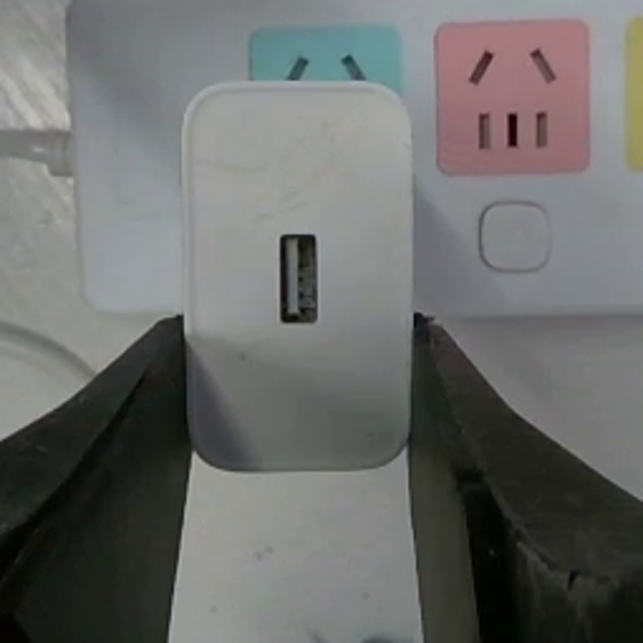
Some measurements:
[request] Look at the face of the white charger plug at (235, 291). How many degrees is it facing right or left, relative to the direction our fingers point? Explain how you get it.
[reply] Normal (right, down, forward): [0.01, 0.22, -0.98]
Fingers: [0.02, -0.83, 0.56]
Result: 3° right.
